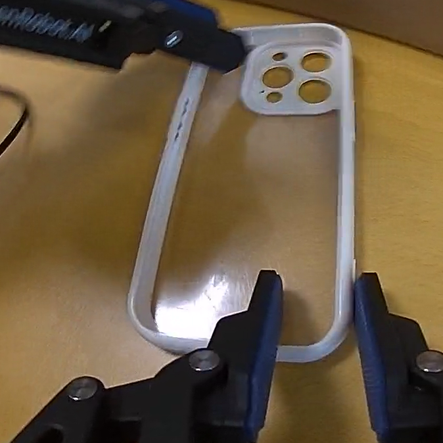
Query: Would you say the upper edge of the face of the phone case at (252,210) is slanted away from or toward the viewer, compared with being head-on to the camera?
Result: away from the viewer
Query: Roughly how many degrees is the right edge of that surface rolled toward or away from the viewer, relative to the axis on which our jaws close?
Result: toward the viewer by 4 degrees
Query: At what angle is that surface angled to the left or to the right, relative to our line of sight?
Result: to the left by 13 degrees
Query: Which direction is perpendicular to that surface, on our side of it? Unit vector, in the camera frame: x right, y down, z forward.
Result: x=-0.27, y=-0.43, z=-0.86
